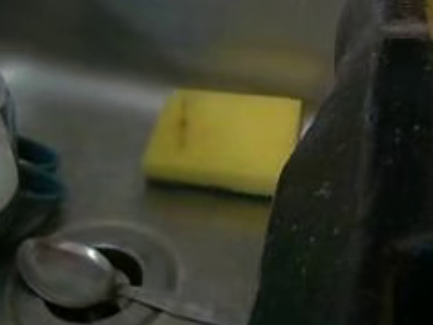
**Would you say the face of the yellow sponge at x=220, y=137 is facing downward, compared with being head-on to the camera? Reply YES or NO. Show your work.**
Normal (right, down, forward): x=-0.02, y=-0.50, z=-0.87
Result: NO

